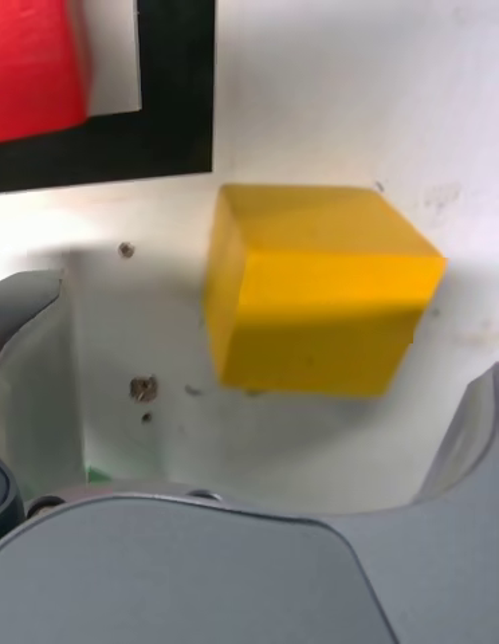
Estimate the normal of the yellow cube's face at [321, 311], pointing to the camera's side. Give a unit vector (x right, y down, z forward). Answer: x=0.15, y=0.57, z=-0.81
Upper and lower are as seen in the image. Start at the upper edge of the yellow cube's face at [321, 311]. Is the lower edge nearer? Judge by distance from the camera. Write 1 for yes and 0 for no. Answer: 0
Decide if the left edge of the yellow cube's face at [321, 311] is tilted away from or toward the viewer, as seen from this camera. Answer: toward the viewer
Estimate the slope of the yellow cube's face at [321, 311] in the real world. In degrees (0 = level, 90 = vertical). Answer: 2°
